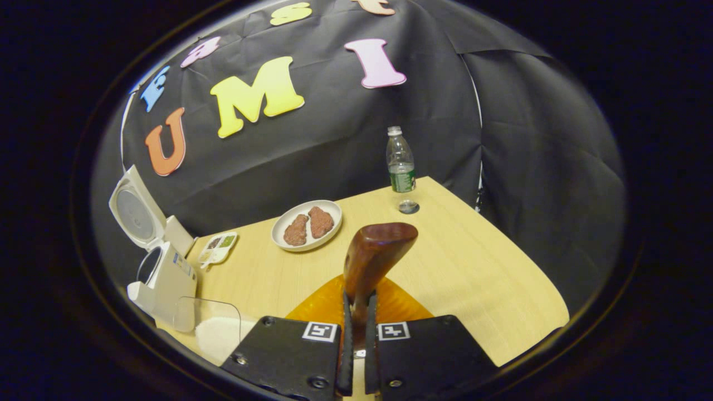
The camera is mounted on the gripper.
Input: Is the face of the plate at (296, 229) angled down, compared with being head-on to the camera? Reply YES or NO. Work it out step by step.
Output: Normal (right, down, forward): [-0.23, -0.81, -0.54]
Result: NO
